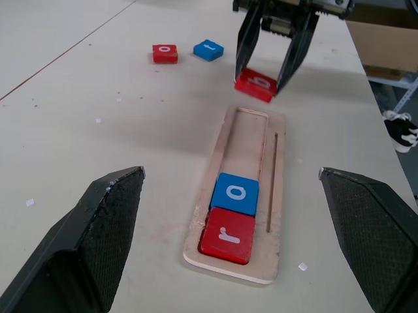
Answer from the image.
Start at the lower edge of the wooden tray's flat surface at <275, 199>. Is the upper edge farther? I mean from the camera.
yes

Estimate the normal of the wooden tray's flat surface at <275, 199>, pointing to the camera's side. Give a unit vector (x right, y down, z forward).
(0.08, -0.68, -0.73)

